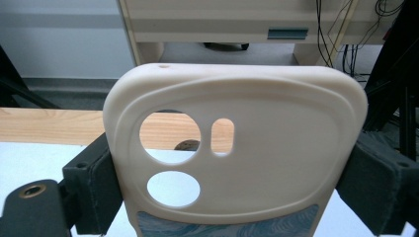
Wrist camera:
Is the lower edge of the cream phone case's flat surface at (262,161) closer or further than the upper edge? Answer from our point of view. Further.
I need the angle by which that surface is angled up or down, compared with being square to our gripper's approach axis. 5 degrees down.
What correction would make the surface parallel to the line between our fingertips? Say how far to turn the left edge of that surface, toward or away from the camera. Turn it 1 degree away from the camera.
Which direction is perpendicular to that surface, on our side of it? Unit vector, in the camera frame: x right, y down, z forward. (0.03, 0.39, -0.92)
